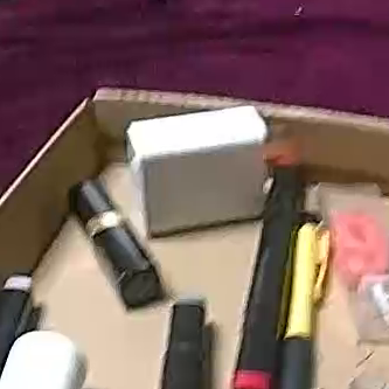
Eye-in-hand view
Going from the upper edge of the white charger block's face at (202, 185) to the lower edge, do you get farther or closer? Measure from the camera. farther
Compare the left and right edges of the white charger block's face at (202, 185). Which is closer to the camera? left
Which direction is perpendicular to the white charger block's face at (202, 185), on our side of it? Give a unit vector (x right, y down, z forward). x=0.25, y=0.49, z=-0.84
